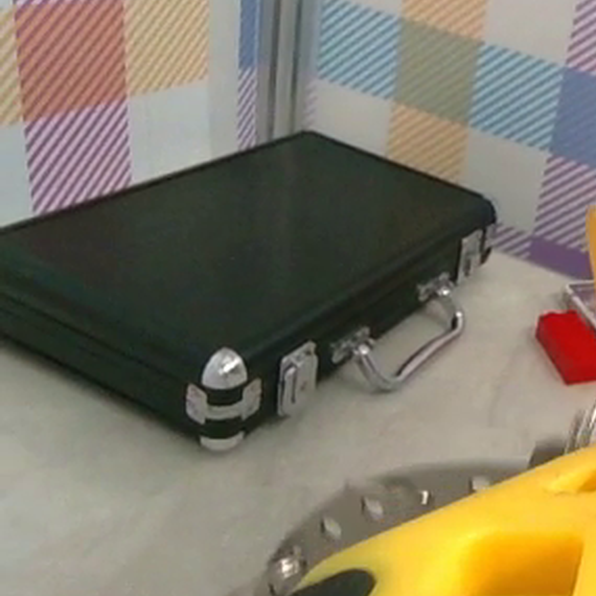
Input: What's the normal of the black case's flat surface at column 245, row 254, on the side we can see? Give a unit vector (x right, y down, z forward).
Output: x=0.05, y=-0.84, z=-0.54
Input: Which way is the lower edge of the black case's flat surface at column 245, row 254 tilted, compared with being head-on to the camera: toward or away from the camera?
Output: toward
